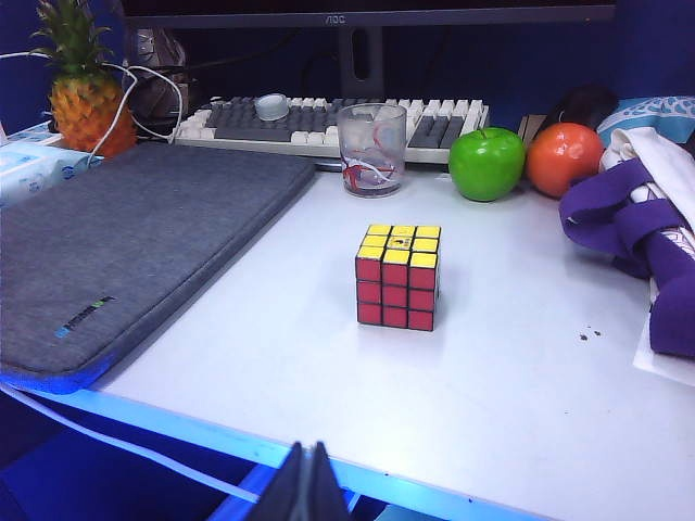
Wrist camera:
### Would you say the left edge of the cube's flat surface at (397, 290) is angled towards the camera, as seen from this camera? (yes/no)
No

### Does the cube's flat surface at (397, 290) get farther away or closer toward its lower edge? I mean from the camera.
Farther away

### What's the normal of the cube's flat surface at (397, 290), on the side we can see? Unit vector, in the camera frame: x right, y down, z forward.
[-0.25, 0.53, -0.81]

